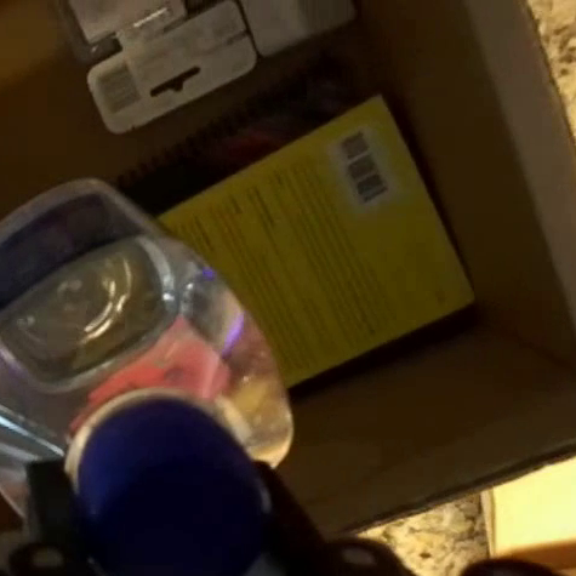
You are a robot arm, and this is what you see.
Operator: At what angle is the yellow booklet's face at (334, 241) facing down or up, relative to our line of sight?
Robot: 5 degrees down
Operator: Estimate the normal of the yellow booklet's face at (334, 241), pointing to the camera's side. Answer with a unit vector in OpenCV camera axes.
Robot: (0.08, 0.14, -0.99)
